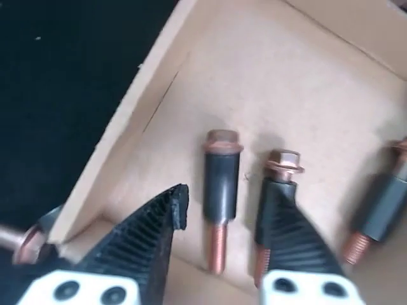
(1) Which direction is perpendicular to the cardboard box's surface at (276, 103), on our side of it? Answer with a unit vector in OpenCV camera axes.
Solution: [0.05, 0.10, -0.99]
